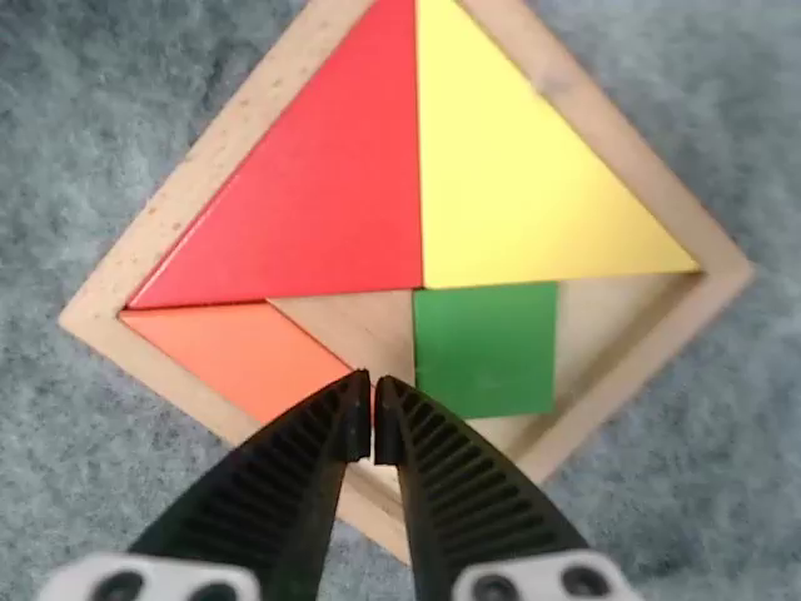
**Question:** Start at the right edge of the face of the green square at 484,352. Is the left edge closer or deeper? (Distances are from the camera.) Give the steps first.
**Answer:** Normal (right, down, forward): [0.11, 0.28, -0.95]
Result: Closer

